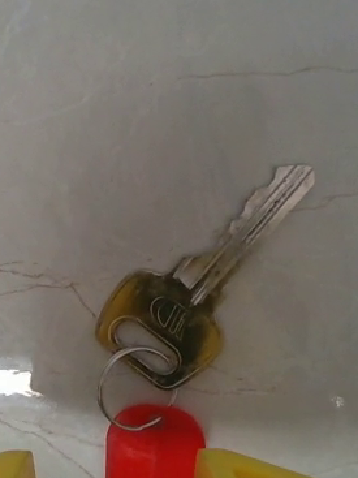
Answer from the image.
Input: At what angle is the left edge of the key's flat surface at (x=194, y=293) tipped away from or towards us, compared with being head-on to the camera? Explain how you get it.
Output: Normal (right, down, forward): x=-0.01, y=0.17, z=-0.99
Result: Towards by 1 degree.
